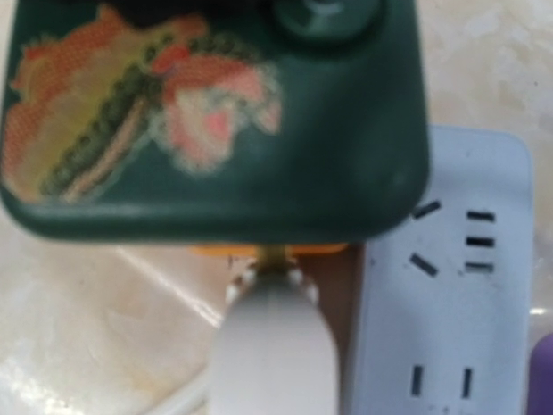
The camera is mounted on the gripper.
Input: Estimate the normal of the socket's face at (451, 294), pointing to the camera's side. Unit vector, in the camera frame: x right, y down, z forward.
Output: (-0.07, -0.15, -0.99)
